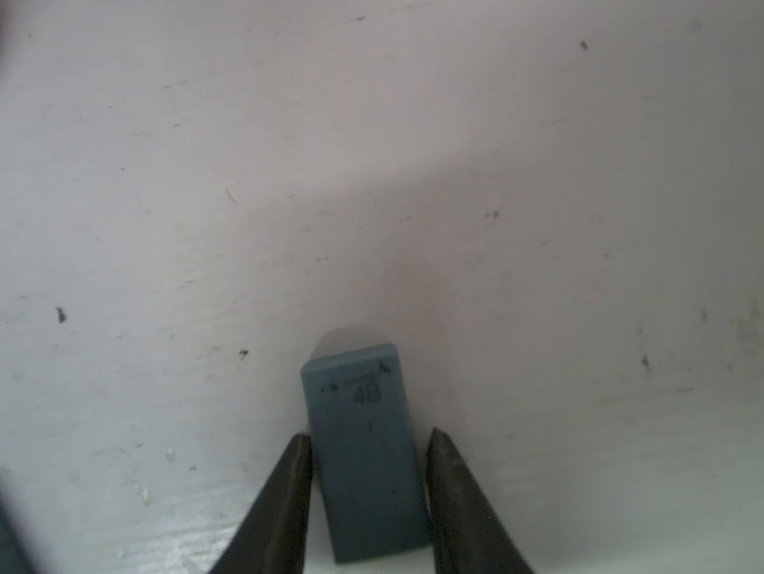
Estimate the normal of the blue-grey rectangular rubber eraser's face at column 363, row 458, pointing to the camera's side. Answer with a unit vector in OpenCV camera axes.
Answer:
x=0.03, y=0.06, z=-1.00
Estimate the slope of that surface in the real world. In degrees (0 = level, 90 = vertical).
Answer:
1 degree
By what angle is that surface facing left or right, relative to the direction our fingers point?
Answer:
left by 1 degree
